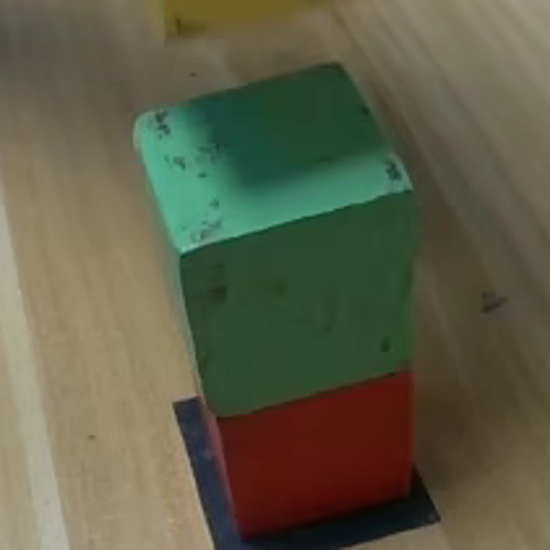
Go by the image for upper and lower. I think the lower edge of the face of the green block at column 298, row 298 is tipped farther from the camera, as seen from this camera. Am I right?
yes
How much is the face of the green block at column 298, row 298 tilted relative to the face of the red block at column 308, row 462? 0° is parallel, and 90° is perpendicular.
2°
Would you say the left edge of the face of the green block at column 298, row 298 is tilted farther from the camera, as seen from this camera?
no
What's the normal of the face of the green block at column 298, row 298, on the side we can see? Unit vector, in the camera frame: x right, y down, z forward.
x=0.24, y=0.57, z=-0.79
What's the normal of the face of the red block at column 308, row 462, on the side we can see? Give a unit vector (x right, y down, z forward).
x=0.25, y=0.54, z=-0.80
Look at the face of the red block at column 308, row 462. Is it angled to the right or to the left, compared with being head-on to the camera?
right
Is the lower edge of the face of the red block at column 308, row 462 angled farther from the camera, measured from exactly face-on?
yes
